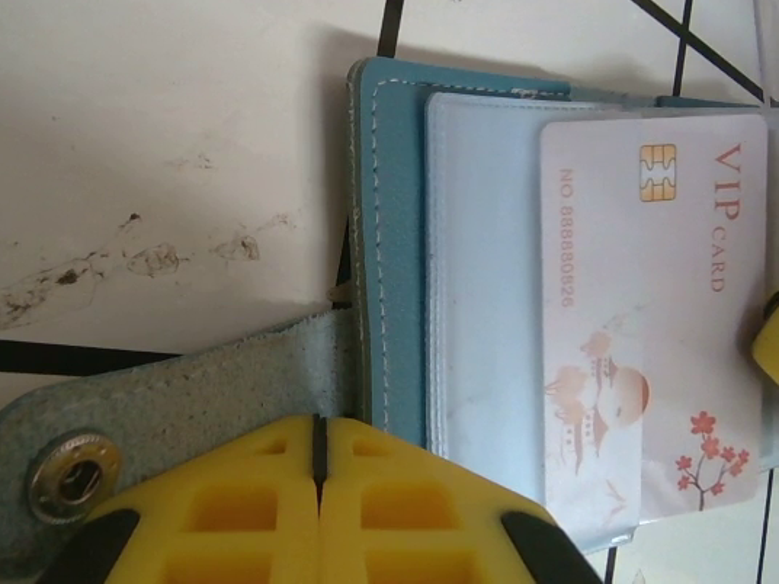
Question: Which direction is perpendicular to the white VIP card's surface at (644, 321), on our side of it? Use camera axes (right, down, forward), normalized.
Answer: [0.42, 0.17, -0.89]

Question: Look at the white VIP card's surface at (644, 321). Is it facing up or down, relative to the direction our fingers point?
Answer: up

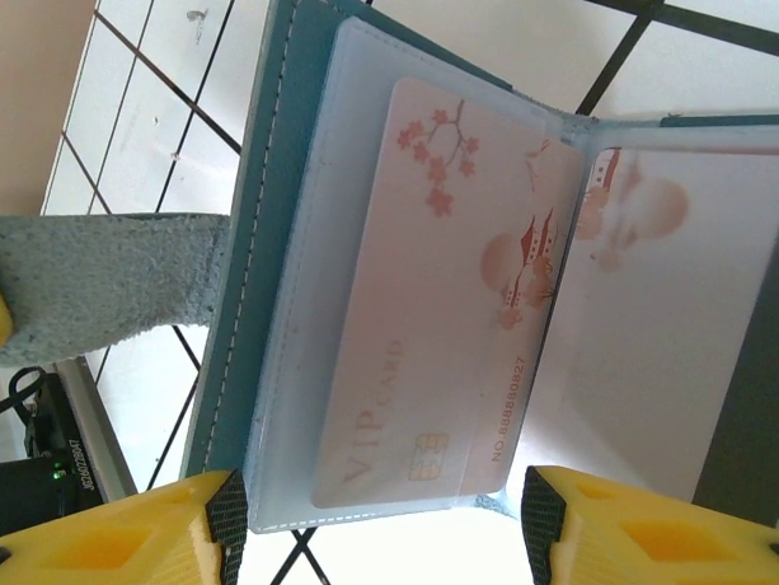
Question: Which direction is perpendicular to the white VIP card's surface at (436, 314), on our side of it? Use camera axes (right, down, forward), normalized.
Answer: [0.53, 0.21, -0.82]

